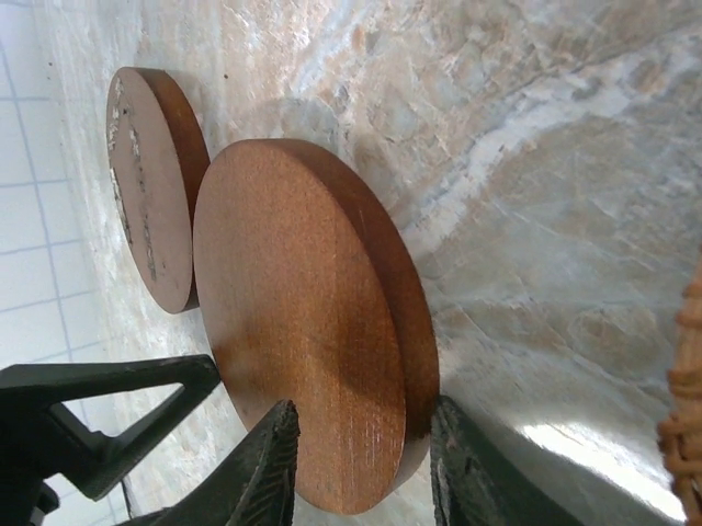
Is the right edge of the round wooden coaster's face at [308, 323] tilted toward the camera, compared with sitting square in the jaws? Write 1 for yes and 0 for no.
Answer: 1
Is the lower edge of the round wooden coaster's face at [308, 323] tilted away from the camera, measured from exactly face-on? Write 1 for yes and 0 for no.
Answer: 1
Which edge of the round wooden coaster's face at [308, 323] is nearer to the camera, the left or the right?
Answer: right
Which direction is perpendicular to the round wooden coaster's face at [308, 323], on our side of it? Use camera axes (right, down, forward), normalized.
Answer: [-0.74, 0.22, -0.63]
